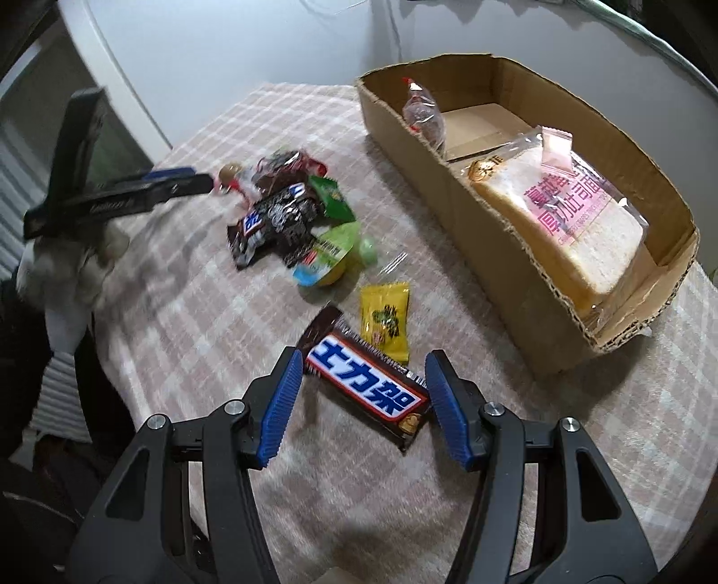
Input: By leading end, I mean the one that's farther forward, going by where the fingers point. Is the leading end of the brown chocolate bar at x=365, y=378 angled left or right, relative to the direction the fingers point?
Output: Left
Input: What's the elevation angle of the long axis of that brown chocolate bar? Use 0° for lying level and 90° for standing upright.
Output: 3 deg
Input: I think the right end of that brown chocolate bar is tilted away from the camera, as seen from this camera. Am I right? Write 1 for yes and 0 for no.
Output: 0
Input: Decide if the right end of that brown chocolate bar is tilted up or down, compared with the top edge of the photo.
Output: Down
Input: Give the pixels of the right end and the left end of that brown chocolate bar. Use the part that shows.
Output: x=428, y=426 and x=304, y=326
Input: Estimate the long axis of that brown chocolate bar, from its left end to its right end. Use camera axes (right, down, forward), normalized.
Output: (0.76, 0.55, -0.35)
